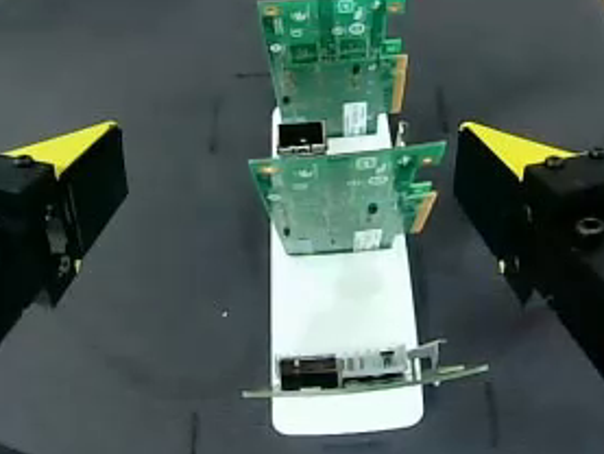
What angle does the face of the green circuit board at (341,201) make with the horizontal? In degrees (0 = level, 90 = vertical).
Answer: 90°
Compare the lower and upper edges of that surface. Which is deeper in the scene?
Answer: The lower edge
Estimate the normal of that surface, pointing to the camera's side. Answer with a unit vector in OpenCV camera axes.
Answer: [0.02, 0.95, -0.31]
